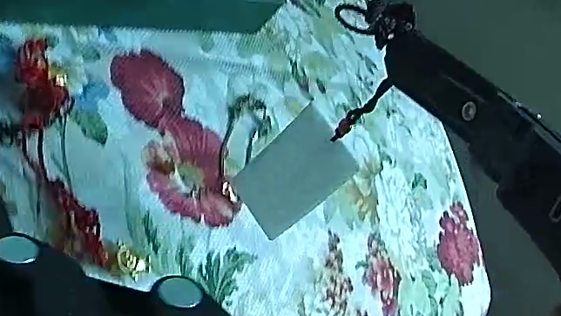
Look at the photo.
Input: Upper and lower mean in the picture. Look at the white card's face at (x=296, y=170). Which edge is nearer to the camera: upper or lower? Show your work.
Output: Normal (right, down, forward): [-0.08, 0.35, -0.93]
Result: the upper edge
